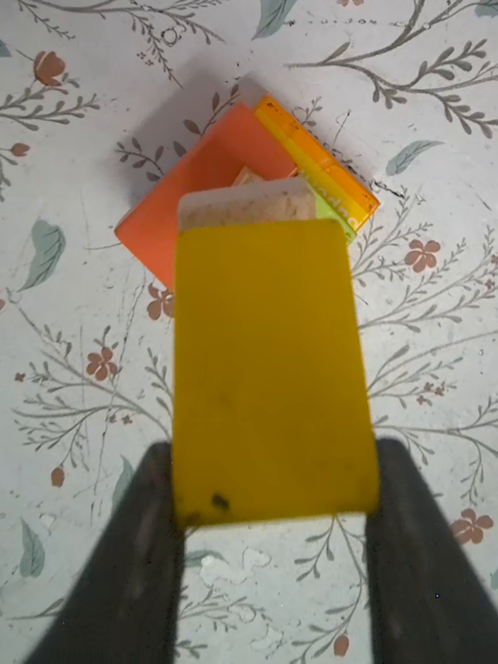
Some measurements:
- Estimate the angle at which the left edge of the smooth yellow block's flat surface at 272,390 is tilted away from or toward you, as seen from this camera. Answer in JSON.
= {"direction": "away", "degrees": 2}
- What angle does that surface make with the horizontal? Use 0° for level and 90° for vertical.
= 40 deg
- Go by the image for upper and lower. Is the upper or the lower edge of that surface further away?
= the upper edge
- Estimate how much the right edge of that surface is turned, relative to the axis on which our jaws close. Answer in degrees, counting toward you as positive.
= 2
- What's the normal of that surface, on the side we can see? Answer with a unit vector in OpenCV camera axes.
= x=-0.07, y=-0.23, z=-0.97
